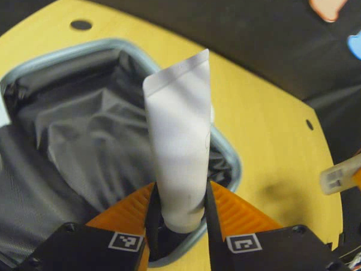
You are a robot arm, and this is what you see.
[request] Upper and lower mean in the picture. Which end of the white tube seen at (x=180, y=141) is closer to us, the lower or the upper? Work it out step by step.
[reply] Ends: upper (x=179, y=49); lower (x=183, y=232)
Axis, lower to upper (right, down, forward): x=-0.01, y=-0.87, z=-0.49
Result: upper
